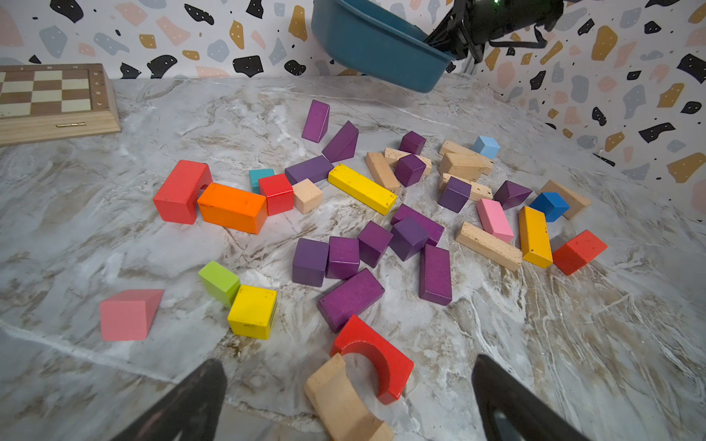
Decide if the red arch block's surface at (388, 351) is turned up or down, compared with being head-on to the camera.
up
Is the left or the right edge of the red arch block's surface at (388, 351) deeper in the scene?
right
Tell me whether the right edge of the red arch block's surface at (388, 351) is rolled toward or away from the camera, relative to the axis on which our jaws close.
away
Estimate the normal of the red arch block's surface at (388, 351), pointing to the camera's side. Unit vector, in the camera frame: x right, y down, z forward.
[0.18, -0.55, -0.81]
